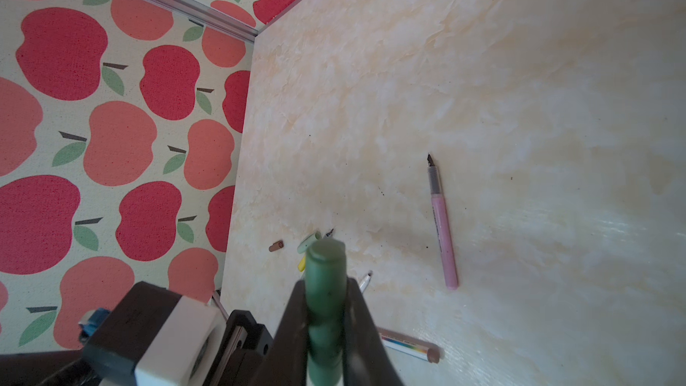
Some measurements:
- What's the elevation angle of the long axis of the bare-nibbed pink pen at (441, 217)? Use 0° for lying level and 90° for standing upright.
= 1°
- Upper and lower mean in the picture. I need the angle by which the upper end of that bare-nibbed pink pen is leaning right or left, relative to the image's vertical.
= Left by 9°
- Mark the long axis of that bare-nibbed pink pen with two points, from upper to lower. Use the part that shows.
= (430, 154) and (453, 289)
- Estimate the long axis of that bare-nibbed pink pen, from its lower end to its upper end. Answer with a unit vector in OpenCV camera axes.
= [-0.06, -0.99, 0.13]
